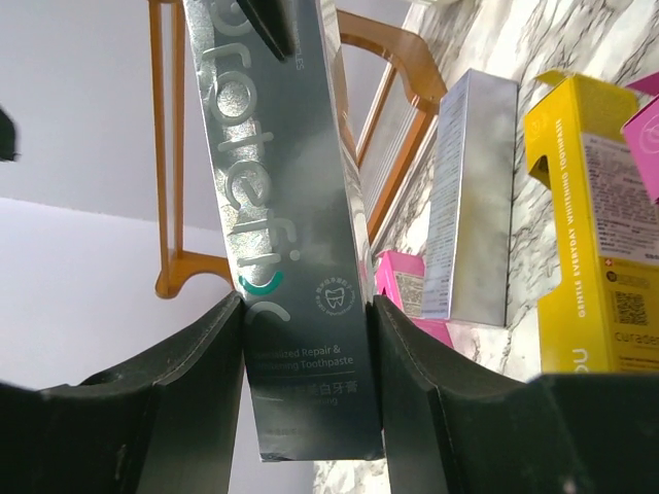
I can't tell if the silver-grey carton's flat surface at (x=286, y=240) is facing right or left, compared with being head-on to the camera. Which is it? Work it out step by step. Normal (right, down, forward): [-0.16, 0.05, -0.99]
Result: Left
